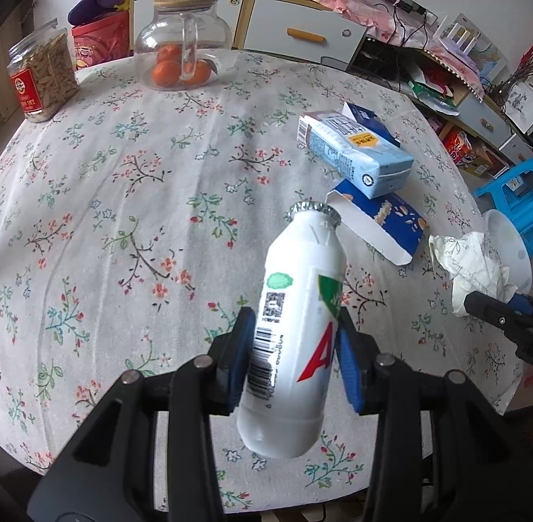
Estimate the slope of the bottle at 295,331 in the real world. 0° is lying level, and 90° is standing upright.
8 degrees
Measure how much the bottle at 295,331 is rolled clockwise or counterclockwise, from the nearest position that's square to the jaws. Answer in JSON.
{"direction": "CW", "degrees": 12}
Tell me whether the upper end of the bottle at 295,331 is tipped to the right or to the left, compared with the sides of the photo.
Right
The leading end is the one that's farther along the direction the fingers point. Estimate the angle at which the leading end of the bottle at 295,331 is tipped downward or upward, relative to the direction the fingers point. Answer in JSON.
{"direction": "up", "degrees": 56}
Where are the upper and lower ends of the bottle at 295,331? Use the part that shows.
316,201 and 271,457
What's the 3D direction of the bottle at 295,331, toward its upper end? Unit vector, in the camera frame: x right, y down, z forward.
(0.20, -0.94, 0.27)
